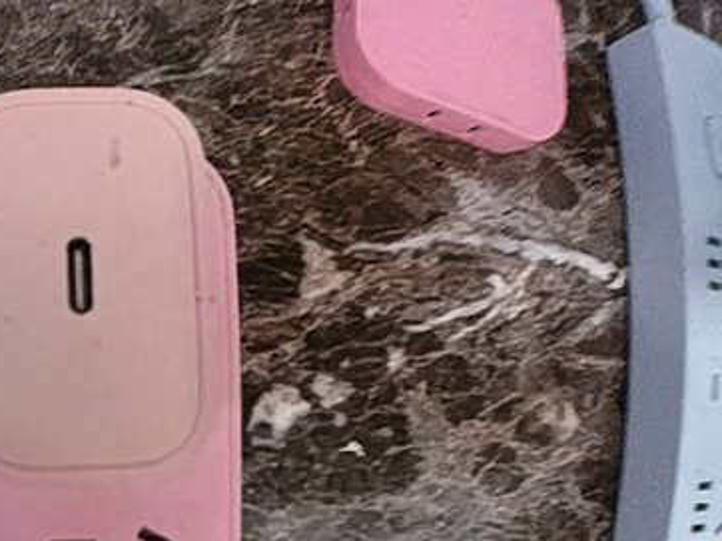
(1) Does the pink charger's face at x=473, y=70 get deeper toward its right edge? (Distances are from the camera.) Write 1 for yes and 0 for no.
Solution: 1
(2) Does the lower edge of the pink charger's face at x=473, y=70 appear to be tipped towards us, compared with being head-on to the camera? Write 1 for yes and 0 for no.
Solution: 1
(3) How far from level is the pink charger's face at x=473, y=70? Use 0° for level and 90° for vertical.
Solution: 0°
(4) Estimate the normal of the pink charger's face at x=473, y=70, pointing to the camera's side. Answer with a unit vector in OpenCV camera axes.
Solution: (0.43, -0.09, -0.90)
